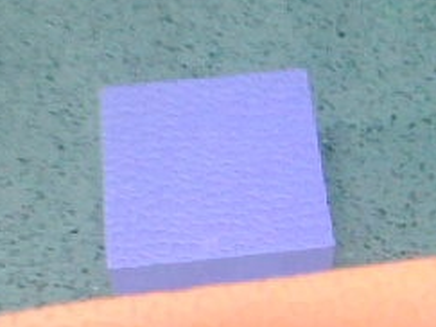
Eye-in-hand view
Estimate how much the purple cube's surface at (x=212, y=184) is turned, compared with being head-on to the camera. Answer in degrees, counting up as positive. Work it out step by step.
Normal (right, down, forward): (-0.05, -0.60, -0.80)
Result: 36
